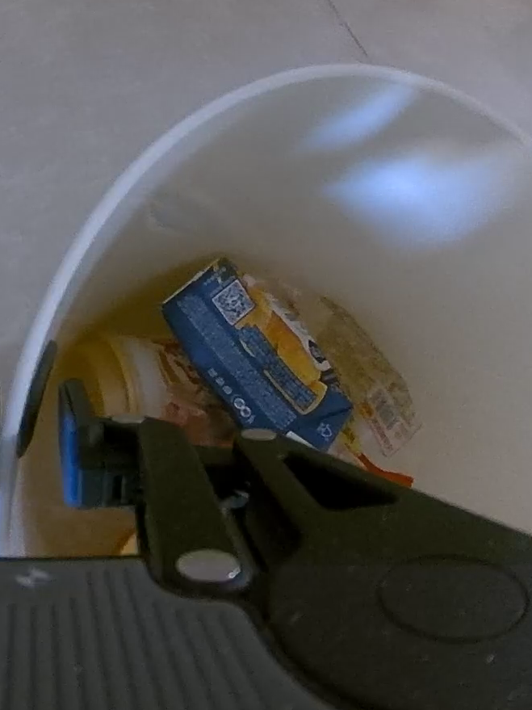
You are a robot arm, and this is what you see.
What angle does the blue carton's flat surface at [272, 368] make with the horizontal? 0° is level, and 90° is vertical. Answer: 19 degrees
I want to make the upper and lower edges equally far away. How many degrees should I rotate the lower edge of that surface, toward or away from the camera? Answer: Turn it 4 degrees away from the camera
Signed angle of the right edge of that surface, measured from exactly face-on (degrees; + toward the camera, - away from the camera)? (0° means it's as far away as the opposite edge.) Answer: -4
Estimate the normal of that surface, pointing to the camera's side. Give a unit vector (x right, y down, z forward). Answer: (0.06, -0.09, -0.99)
